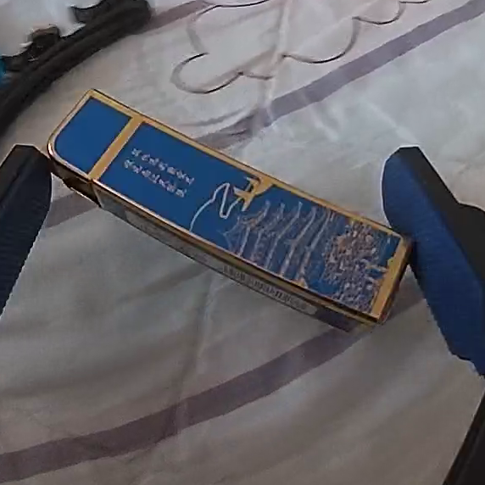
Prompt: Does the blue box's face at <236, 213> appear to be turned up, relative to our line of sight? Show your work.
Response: Normal (right, down, forward): (0.04, -0.27, -0.96)
Result: Yep.

